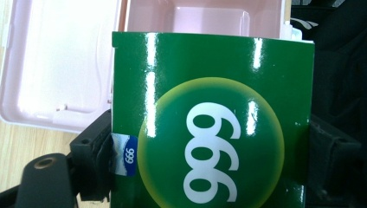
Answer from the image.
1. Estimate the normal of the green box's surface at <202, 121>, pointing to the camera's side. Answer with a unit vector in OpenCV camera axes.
[-0.01, 0.04, -1.00]
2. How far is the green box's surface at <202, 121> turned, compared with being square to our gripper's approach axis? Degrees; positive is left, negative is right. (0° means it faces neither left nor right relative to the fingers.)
1
